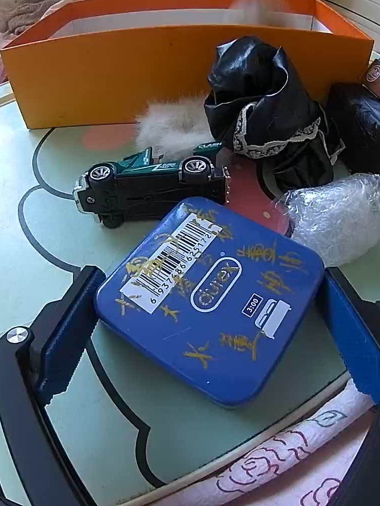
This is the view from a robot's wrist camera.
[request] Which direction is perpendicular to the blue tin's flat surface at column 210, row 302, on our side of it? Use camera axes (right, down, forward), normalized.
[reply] x=-0.05, y=-0.47, z=-0.88
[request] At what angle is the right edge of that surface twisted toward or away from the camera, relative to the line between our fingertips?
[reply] toward by 1 degree
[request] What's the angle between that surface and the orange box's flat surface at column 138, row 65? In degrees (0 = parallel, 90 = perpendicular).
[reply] 90 degrees
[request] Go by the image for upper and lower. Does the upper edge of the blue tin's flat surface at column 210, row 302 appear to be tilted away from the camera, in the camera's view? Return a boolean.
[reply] true
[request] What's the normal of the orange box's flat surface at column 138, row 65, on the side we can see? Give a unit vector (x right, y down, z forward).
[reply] x=-0.02, y=0.88, z=-0.47
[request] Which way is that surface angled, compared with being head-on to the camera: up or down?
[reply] down
